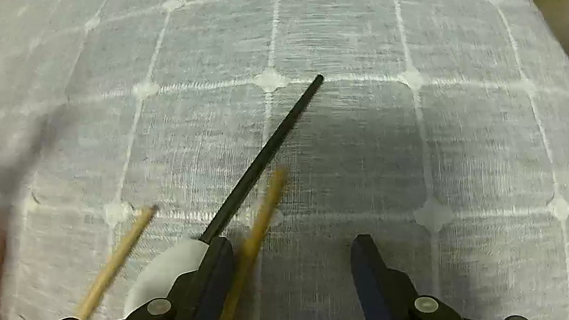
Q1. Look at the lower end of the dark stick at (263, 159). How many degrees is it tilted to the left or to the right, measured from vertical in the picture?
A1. to the left by 35°

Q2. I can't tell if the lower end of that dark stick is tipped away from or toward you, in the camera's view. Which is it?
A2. toward me

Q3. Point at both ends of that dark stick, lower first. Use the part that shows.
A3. (205, 243) and (322, 75)

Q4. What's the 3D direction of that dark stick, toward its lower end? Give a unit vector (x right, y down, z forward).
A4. x=-0.53, y=0.80, z=-0.29

